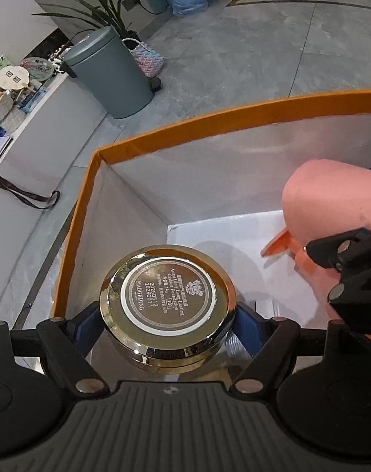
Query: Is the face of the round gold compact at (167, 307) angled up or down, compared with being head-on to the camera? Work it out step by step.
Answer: Normal (right, down, forward): x=0.09, y=-0.70, z=-0.71
Result: up
